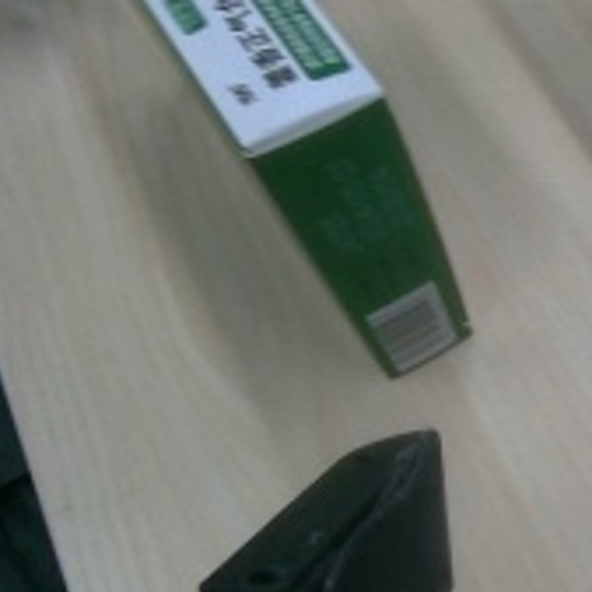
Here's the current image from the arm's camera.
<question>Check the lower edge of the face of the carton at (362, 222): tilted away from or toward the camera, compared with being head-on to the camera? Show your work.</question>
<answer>Normal (right, down, forward): [0.39, 0.71, -0.59]
Result: Away.</answer>
